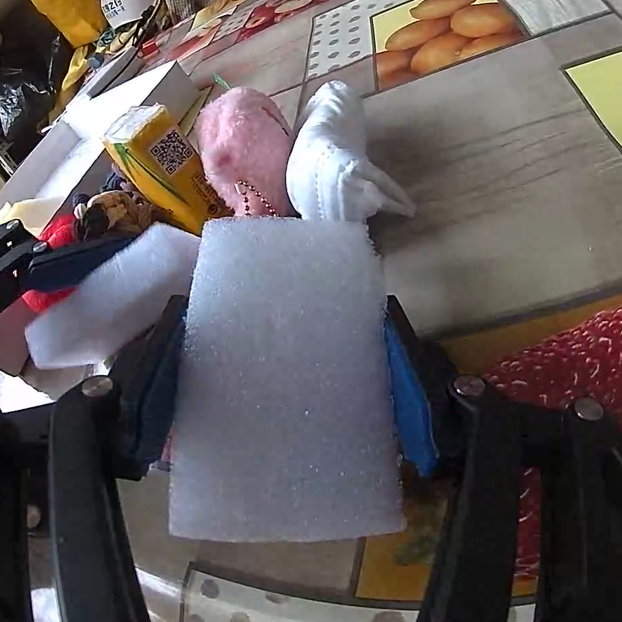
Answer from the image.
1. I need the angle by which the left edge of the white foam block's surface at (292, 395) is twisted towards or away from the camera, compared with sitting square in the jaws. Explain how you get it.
Normal (right, down, forward): [0.07, -0.40, -0.91]
Line between the fingertips: [1.00, -0.01, 0.07]
Result: 0°
